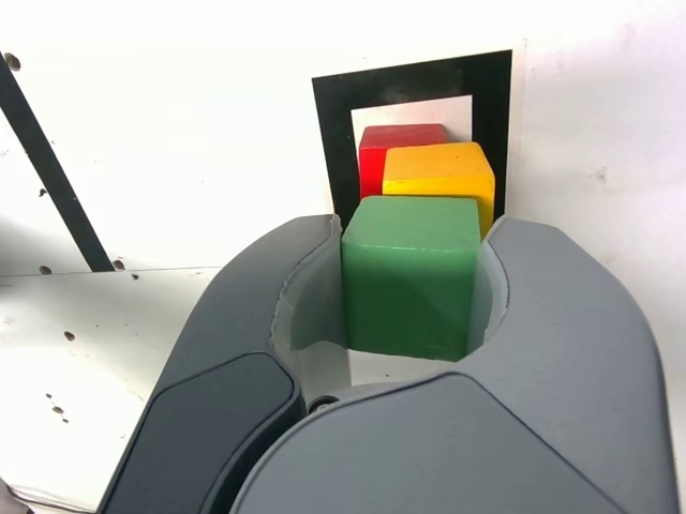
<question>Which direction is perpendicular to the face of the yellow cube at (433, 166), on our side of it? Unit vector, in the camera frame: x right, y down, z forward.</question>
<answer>x=-0.10, y=-0.84, z=-0.53</answer>
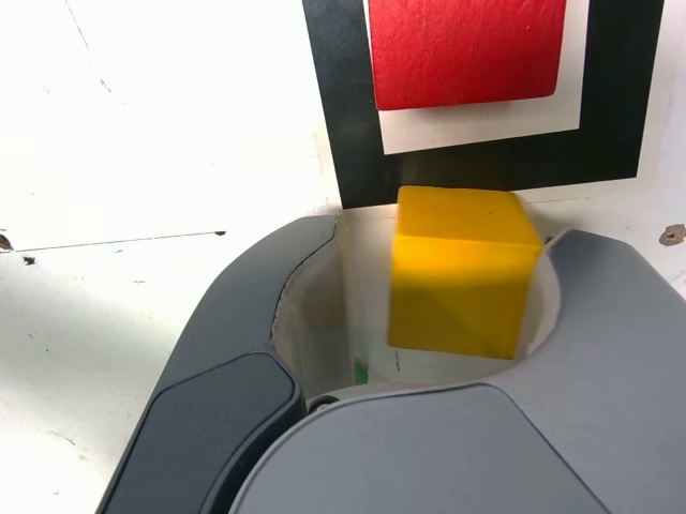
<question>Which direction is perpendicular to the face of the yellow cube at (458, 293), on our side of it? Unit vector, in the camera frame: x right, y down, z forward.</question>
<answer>x=-0.26, y=0.39, z=-0.88</answer>
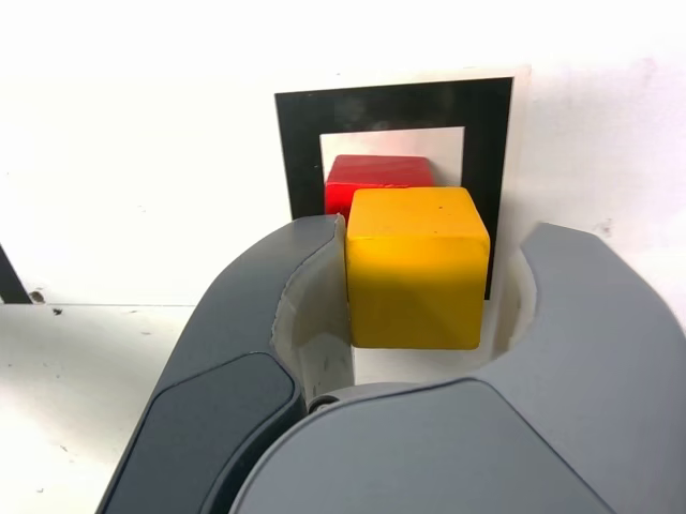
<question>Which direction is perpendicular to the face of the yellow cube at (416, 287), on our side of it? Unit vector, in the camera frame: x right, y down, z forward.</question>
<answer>x=-0.13, y=0.39, z=-0.91</answer>
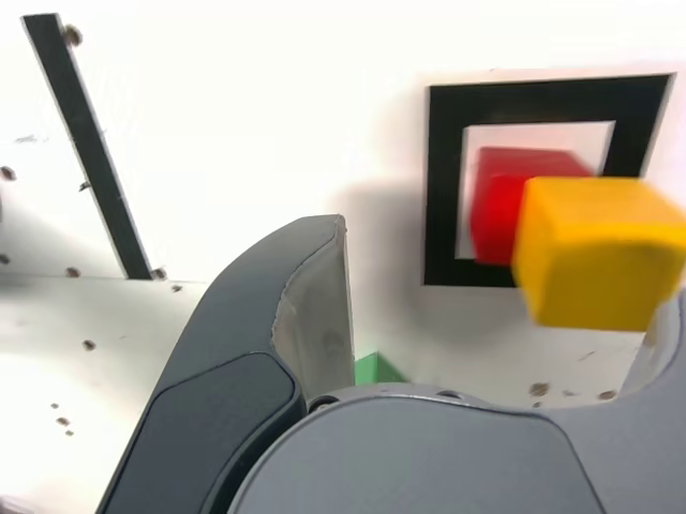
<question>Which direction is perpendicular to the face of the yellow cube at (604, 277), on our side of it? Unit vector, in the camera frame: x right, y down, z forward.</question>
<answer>x=-0.17, y=0.49, z=-0.85</answer>
